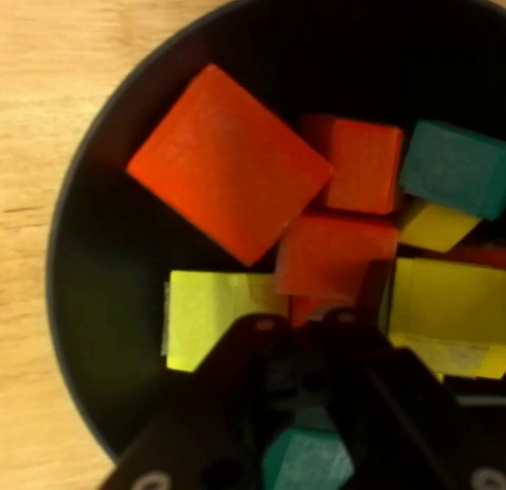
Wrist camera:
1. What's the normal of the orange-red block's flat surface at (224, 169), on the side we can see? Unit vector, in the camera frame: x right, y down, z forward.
(-0.08, 0.26, -0.96)
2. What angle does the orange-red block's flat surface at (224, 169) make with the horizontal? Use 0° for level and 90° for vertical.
3°
